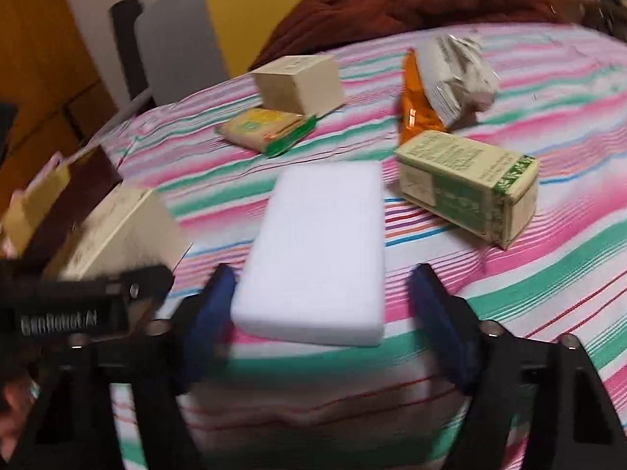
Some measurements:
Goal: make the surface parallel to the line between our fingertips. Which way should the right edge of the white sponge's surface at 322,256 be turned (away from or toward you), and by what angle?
Turn it 11 degrees away from me
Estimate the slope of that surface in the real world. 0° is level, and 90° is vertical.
5 degrees
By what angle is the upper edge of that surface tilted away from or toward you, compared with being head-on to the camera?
36 degrees away
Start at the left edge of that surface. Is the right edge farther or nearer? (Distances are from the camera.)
Nearer
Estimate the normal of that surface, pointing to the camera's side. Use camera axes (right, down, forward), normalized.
[-0.21, -0.63, -0.75]
